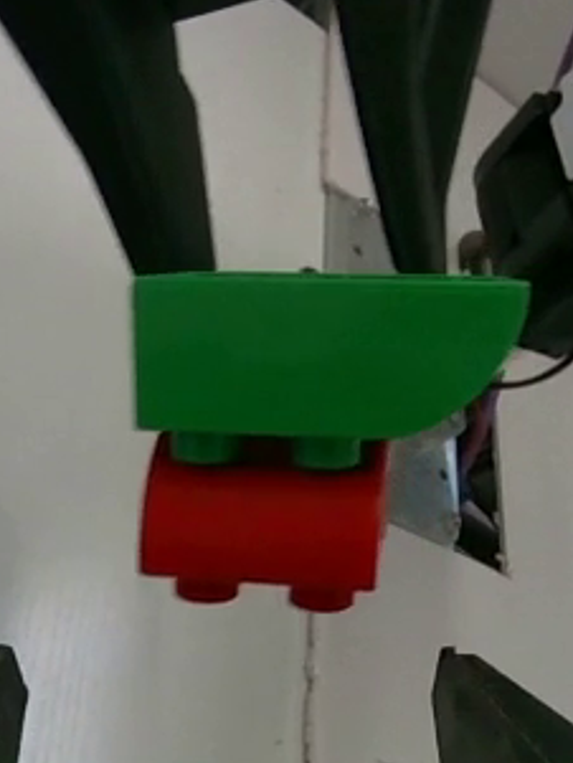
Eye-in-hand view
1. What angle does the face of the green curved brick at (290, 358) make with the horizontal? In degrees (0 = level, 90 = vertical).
62 deg
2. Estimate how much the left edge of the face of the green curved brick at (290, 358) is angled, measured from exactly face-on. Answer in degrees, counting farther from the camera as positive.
7
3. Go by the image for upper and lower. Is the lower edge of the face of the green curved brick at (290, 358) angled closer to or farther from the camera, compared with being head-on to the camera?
farther from the camera
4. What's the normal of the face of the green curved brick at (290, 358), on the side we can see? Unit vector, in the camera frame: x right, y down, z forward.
x=-0.12, y=0.21, z=-0.97
